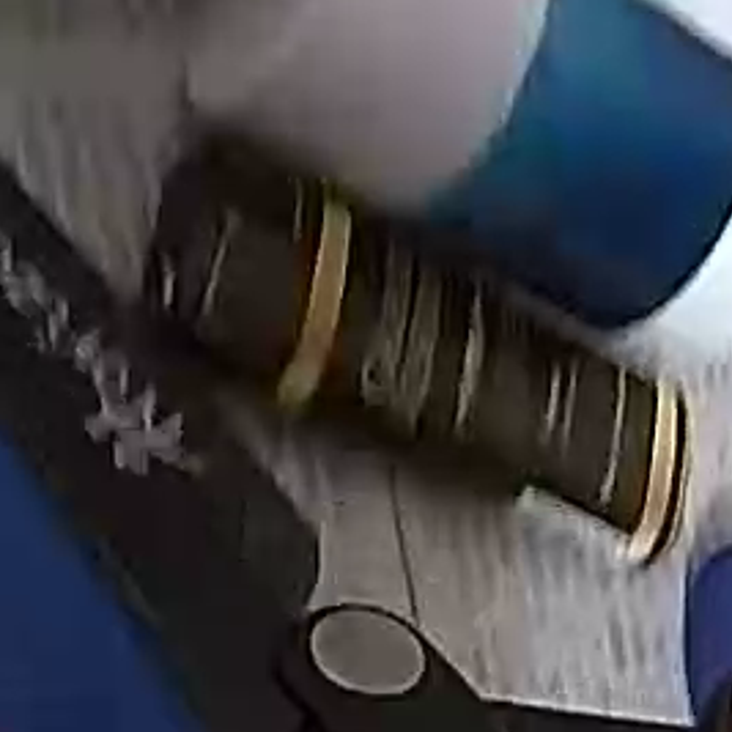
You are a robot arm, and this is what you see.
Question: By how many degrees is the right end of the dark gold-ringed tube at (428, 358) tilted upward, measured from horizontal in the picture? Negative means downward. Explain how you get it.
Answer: Ends: right (696, 509); left (152, 206)
Result: -29

